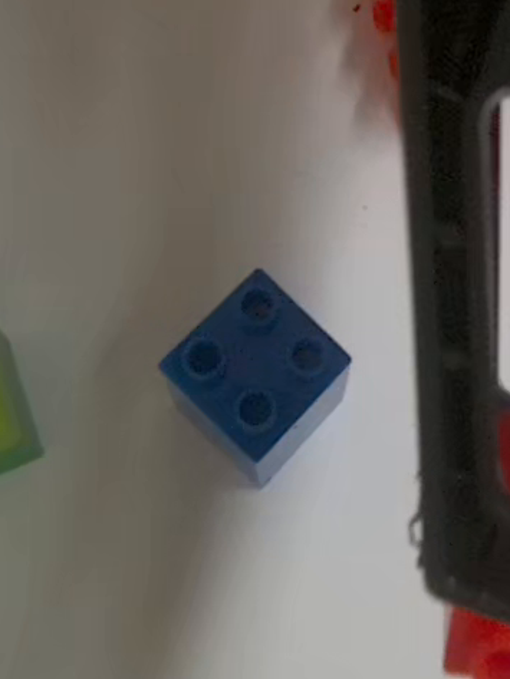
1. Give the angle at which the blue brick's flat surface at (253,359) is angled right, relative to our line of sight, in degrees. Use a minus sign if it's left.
-6
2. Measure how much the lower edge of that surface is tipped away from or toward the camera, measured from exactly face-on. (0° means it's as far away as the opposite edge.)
Toward the camera by 10°.
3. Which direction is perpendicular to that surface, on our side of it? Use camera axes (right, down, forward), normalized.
(-0.10, -0.20, -0.97)
